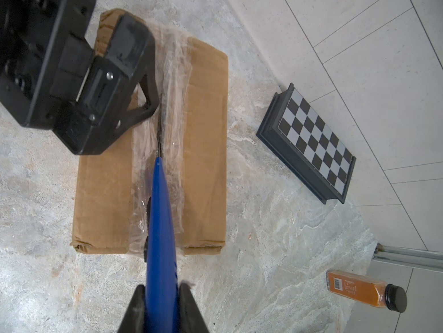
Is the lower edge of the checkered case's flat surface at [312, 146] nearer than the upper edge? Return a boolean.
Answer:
true
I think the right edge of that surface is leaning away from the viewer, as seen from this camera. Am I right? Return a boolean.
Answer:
true
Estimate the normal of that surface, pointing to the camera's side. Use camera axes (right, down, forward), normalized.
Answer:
(0.62, -0.18, -0.77)
